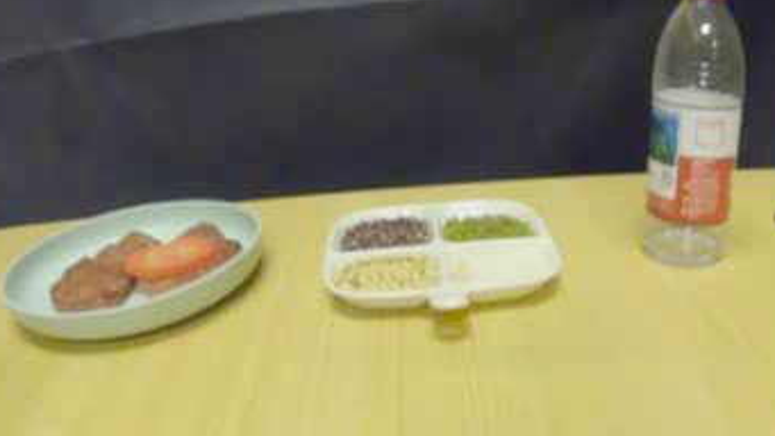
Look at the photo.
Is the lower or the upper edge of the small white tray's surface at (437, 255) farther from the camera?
the upper edge
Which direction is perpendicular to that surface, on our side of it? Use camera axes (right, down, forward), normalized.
(-0.10, -0.92, -0.38)
